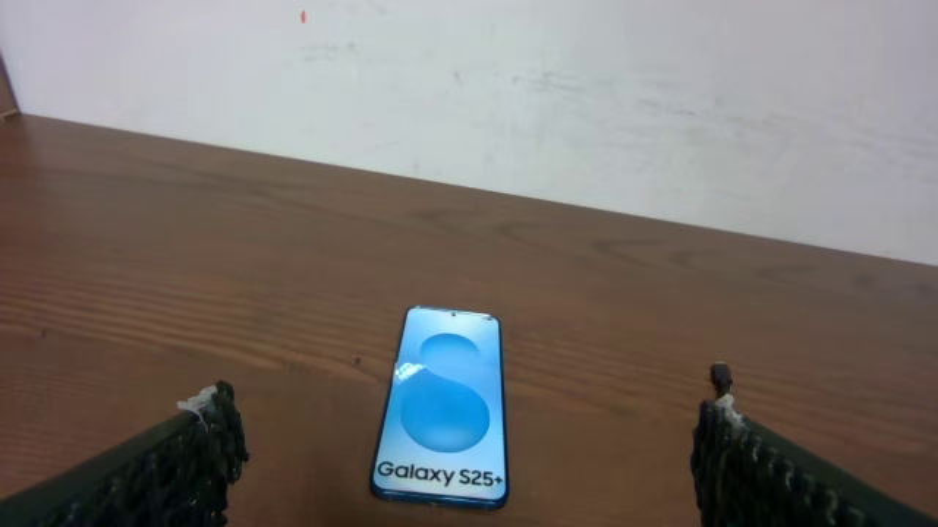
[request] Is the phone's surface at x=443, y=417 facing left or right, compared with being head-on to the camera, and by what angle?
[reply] 8° right
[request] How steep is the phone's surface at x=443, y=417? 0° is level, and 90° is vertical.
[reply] 1°
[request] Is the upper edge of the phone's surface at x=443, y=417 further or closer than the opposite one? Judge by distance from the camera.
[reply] further
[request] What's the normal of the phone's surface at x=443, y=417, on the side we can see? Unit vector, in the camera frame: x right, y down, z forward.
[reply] (0.14, -0.84, -0.53)
